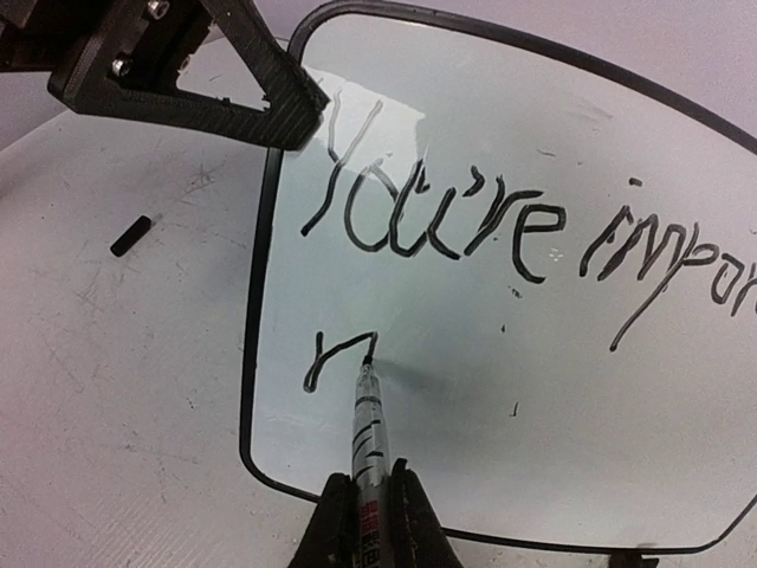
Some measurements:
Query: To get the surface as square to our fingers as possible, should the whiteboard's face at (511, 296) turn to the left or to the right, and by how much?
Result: turn it right by 11°
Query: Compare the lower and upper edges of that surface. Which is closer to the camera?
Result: upper
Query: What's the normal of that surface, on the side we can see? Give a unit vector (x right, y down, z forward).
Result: (-0.16, 0.30, -0.94)
